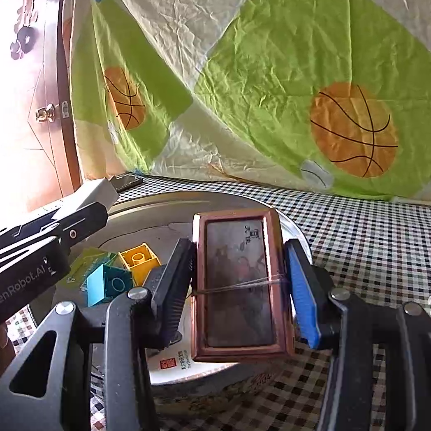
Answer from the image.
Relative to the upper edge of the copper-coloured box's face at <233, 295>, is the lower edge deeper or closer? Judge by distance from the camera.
closer

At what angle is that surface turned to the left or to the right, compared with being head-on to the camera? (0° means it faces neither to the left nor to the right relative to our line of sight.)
to the left by 8°

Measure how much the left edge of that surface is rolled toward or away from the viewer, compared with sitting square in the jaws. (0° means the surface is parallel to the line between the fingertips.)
away from the viewer by 7°

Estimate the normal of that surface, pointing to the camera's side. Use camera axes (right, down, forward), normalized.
[-0.20, -0.47, -0.86]

